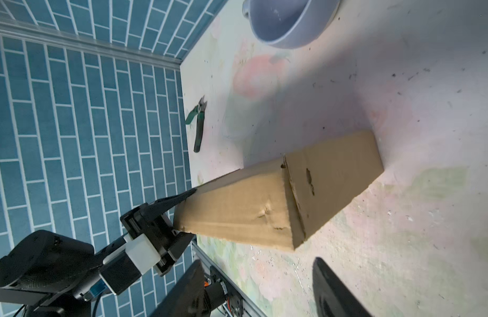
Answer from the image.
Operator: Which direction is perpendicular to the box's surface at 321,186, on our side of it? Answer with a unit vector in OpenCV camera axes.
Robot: x=0.56, y=-0.22, z=-0.80
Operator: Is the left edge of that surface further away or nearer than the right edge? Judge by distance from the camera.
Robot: nearer
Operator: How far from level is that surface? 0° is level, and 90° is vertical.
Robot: 90 deg
